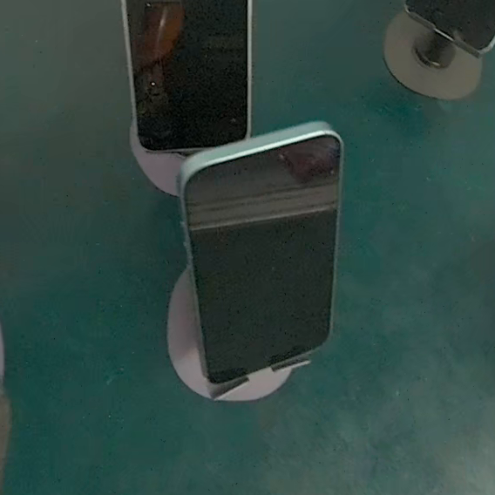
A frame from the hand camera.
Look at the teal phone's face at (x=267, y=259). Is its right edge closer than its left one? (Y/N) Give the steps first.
Normal (right, down, forward): [0.32, 0.70, -0.63]
Result: N
